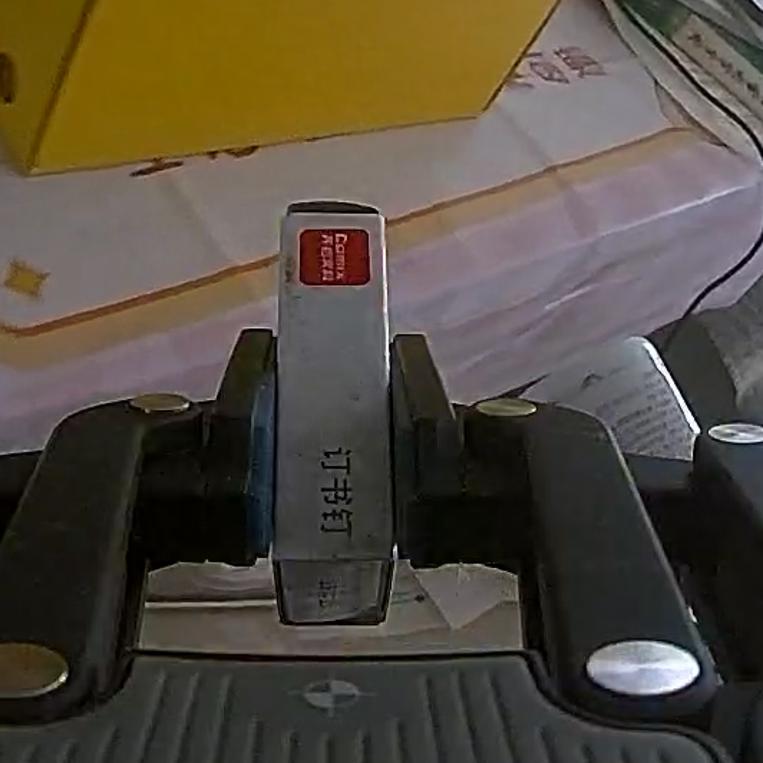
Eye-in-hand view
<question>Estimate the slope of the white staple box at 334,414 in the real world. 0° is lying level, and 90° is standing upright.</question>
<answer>16 deg</answer>
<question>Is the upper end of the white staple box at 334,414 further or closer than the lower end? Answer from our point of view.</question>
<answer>further</answer>
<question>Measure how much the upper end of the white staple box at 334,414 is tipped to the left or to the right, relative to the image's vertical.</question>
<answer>0 deg</answer>
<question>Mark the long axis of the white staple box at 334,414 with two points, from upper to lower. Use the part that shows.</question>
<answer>334,201 and 334,626</answer>
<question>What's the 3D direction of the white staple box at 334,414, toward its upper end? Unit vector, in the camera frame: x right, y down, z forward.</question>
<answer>[-0.02, -0.93, 0.36]</answer>
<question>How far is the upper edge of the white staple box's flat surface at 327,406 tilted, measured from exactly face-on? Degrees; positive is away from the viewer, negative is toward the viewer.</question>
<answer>20</answer>
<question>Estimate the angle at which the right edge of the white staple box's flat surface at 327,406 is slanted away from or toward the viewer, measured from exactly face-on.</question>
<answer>away by 1 deg</answer>
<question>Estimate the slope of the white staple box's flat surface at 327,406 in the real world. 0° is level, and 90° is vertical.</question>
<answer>30 deg</answer>
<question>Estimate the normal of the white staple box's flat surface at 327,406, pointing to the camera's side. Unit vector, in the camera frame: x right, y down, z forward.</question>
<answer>[0.05, -0.37, -0.93]</answer>
